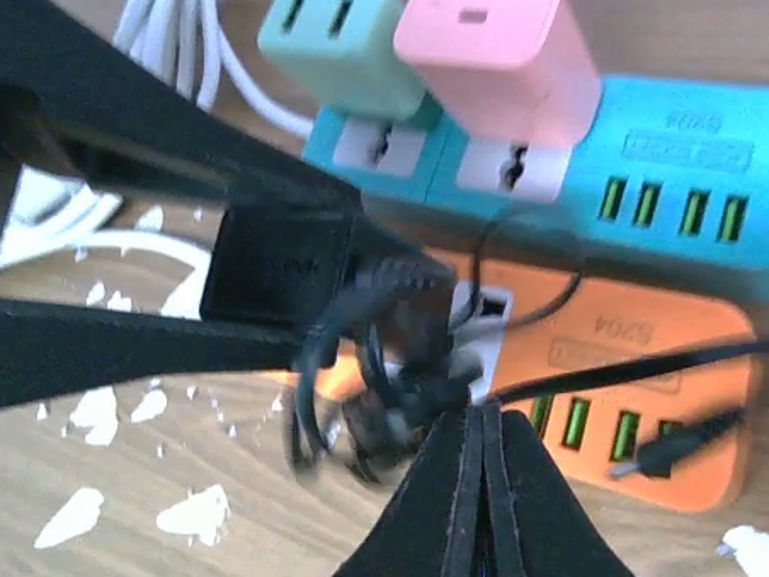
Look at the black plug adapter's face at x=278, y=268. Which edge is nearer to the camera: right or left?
right
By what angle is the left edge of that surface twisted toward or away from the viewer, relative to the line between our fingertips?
19 degrees away
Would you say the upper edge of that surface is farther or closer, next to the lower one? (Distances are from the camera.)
farther
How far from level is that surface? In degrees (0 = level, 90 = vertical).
6 degrees
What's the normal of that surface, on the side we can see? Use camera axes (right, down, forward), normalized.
[-0.46, -0.20, -0.87]
